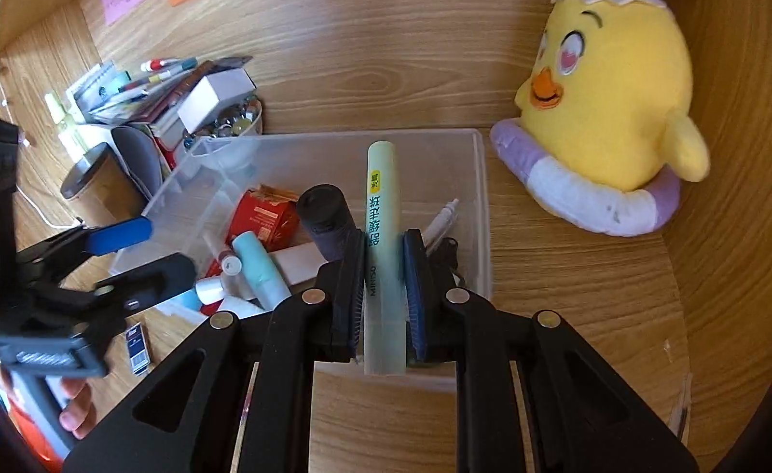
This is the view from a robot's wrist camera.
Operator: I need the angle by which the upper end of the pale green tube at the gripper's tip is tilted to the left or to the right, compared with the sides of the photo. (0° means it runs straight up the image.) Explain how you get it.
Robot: Ends: upper (x=382, y=140); lower (x=386, y=374)
Result: 1 degree left
